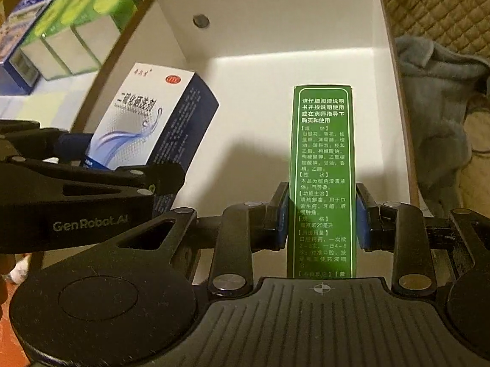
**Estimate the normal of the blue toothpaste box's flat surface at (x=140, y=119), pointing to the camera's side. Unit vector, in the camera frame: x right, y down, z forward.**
(-0.32, -0.33, -0.89)

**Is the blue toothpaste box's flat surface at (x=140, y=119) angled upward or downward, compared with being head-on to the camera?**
Up.

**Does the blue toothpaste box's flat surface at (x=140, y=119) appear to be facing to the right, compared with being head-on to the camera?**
Nope.

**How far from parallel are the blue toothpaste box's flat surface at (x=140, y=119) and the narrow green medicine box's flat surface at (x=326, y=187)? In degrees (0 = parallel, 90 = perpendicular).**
5°.

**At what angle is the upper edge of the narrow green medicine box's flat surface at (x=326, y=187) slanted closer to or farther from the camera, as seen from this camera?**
15° farther.

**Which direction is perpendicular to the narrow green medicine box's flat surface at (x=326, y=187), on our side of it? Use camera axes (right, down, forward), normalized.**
(-0.25, -0.28, -0.93)

